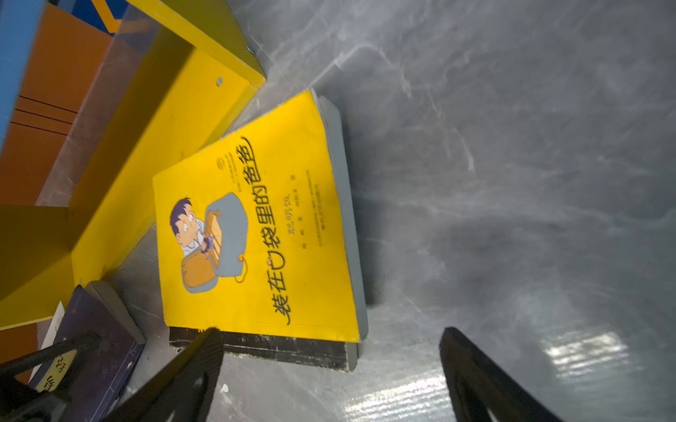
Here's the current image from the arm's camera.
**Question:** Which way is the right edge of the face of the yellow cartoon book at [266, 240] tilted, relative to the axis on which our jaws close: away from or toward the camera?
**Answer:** toward the camera

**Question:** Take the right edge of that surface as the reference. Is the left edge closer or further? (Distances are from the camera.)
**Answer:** further

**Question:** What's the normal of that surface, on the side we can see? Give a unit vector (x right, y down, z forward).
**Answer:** [-0.47, 0.03, -0.88]

